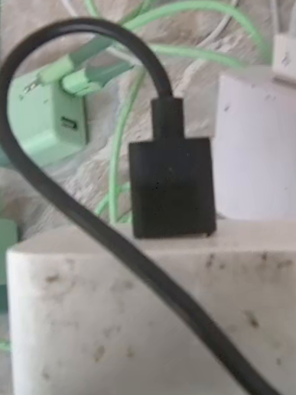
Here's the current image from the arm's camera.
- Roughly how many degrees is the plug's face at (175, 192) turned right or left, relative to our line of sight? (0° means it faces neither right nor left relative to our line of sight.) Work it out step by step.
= Normal (right, down, forward): [-0.15, -0.10, -0.98]
Result: 6° left
